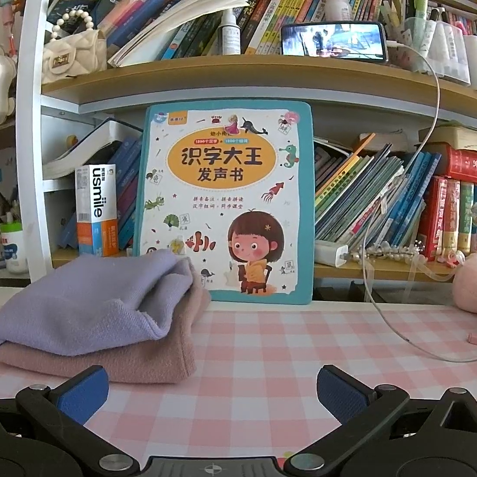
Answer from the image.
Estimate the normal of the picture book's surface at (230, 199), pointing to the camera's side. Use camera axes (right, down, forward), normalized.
[-0.08, -0.13, -0.99]

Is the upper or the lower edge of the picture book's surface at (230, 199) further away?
upper

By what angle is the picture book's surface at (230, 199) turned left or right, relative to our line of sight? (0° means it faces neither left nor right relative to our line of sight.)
left by 6 degrees

